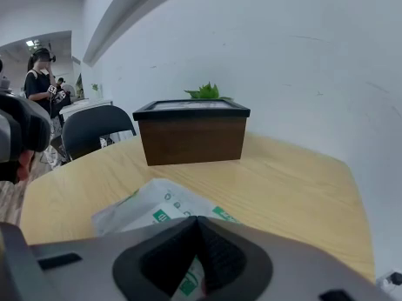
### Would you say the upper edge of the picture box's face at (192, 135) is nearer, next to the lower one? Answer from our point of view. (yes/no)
Yes

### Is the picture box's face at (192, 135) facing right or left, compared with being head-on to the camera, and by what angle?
Right by 5°

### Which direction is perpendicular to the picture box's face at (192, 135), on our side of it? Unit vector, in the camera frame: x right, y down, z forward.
x=0.13, y=0.49, z=-0.86

